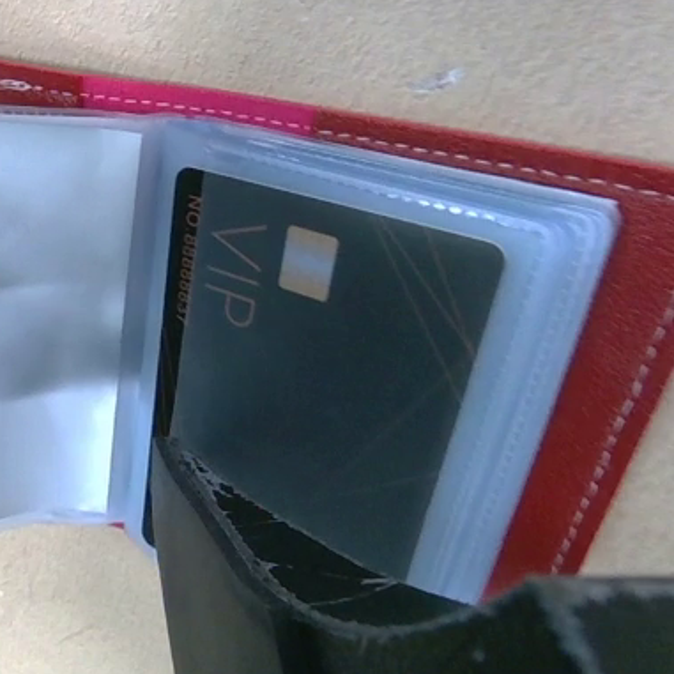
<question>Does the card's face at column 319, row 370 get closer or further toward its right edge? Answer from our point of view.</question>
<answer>Closer</answer>
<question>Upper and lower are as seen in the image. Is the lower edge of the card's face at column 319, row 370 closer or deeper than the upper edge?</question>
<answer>Deeper</answer>
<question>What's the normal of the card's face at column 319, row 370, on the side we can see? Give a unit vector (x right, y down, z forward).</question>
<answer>(-0.36, 0.35, -0.86)</answer>
